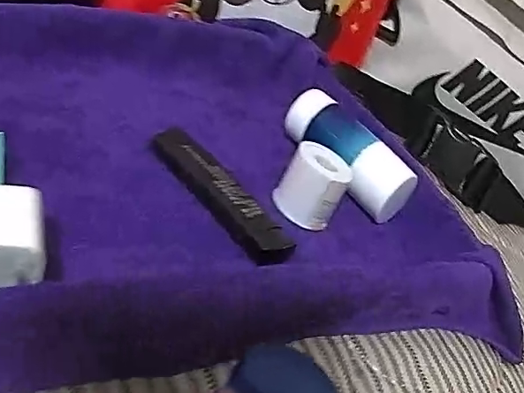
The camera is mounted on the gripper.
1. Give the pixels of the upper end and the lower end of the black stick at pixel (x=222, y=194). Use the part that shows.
(x=158, y=132) and (x=282, y=260)
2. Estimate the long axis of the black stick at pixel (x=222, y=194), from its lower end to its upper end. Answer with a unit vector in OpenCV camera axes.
x=-0.66, y=-0.65, z=0.38
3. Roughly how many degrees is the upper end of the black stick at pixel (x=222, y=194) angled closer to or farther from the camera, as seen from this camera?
26° farther from the camera
